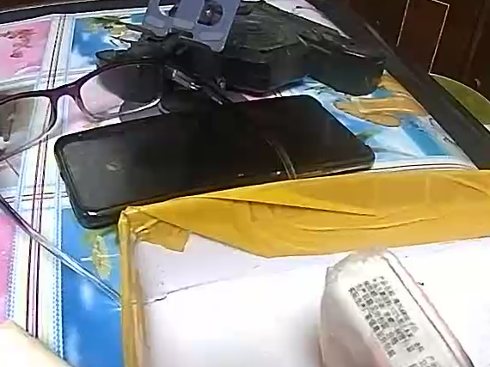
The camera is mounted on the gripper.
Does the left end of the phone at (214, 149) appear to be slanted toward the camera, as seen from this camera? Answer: yes
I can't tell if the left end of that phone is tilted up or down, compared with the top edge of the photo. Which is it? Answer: down
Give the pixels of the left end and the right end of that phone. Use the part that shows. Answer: (60, 183) and (370, 127)
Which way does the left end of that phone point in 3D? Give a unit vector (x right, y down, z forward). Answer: [-0.90, 0.19, -0.39]
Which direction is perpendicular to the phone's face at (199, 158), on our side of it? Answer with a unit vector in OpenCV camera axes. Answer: [0.09, -0.80, -0.59]
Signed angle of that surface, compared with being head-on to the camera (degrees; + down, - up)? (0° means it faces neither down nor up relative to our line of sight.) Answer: -56
